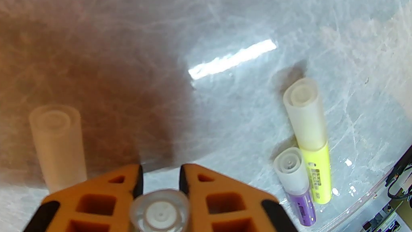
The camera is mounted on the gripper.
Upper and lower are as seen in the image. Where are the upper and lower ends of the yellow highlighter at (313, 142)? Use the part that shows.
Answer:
(295, 81) and (324, 203)
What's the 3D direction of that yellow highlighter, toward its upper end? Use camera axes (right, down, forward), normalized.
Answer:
(-0.44, -0.62, -0.65)
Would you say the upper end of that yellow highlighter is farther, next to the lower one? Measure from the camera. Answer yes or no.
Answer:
No
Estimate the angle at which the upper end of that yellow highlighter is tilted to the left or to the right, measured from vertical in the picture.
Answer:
13 degrees left
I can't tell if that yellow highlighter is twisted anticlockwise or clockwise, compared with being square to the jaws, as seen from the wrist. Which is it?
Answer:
Anticlockwise
